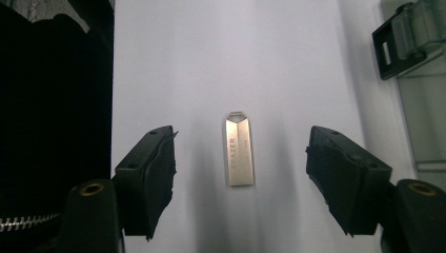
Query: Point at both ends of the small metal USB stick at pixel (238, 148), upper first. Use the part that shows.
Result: (236, 112) and (240, 185)
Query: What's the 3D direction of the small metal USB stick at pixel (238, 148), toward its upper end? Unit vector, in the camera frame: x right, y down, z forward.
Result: x=-0.05, y=-0.98, z=0.18
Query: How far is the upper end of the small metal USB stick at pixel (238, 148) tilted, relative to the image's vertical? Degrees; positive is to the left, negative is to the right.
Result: 3
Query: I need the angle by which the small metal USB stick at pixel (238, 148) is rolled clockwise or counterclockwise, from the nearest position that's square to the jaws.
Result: 3 degrees CCW
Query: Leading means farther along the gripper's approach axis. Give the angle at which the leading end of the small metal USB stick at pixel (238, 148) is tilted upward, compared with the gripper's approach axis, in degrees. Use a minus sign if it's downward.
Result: 61
